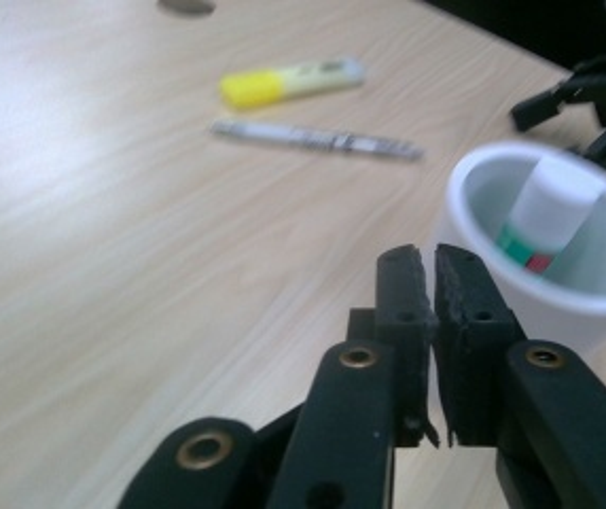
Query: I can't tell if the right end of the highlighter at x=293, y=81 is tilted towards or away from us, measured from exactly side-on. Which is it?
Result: Away.
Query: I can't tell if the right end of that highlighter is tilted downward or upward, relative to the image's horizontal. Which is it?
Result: Up.
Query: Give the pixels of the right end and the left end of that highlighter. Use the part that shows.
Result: x=363, y=68 and x=221, y=95
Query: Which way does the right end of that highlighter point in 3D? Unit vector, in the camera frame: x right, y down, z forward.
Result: x=0.83, y=-0.37, z=0.41
